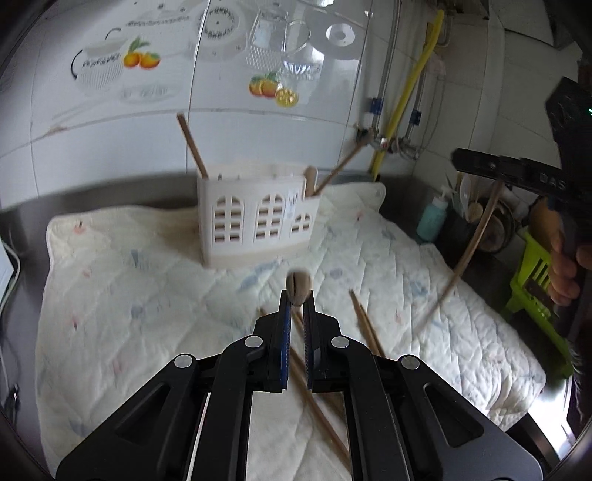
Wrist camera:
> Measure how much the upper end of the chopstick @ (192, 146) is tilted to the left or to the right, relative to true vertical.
to the left by 22 deg
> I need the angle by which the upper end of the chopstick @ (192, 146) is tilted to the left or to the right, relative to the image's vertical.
to the left by 23 deg
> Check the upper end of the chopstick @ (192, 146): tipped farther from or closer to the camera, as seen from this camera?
closer to the camera
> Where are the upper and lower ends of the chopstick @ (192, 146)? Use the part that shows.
(178, 112) and (206, 179)
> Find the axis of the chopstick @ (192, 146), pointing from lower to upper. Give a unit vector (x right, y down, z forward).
x=-0.05, y=-0.51, z=-0.86
